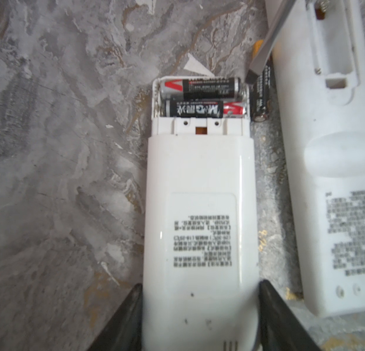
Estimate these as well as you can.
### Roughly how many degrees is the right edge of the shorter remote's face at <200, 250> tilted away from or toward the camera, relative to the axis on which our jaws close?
1° away

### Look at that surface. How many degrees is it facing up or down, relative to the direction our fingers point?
34° up

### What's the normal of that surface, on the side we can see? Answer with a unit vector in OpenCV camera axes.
x=-0.06, y=-0.16, z=-0.99

